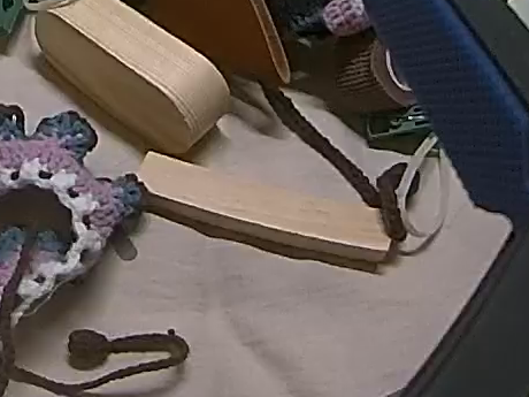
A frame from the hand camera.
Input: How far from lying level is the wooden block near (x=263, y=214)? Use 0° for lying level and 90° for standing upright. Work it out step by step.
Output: Ends: left (x=135, y=176); right (x=392, y=243)
Axis, right to left (right, down, forward): [-0.95, -0.31, 0.00]
Up: [0.20, -0.39, -0.90]
Result: 4 deg
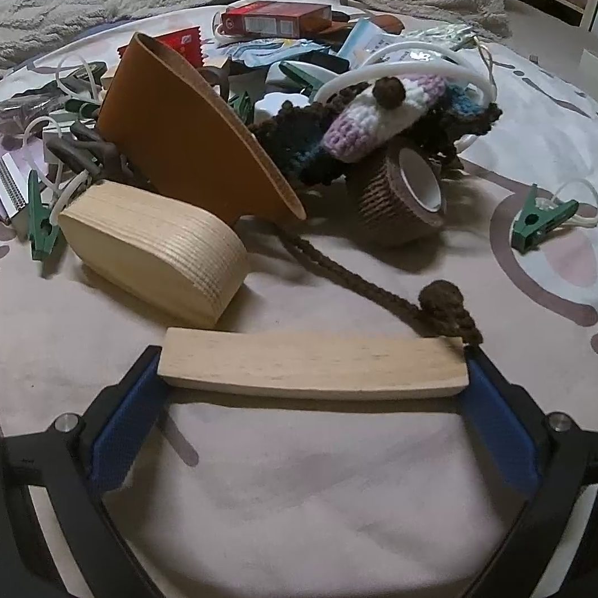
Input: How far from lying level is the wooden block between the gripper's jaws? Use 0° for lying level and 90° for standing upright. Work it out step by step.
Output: Ends: right (x=467, y=369); left (x=160, y=350)
Axis, left to right (right, down, forward): [1.00, 0.06, -0.08]
Up: [0.00, -0.51, -0.86]
Result: 2 deg
